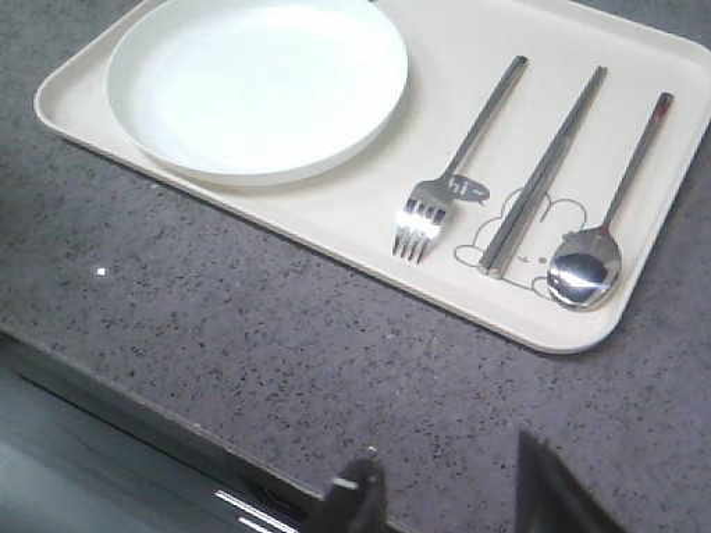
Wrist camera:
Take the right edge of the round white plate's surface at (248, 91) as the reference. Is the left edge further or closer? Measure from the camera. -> further
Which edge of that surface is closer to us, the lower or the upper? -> lower
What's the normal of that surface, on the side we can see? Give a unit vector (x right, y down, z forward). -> [-0.09, -0.58, -0.81]
